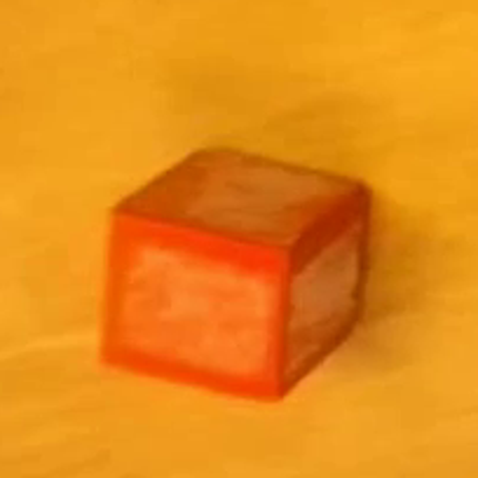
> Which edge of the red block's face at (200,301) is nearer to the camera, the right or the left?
right
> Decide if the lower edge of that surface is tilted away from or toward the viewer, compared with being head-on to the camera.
away
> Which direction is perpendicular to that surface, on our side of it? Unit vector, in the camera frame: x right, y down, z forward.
(-0.54, 0.41, -0.74)
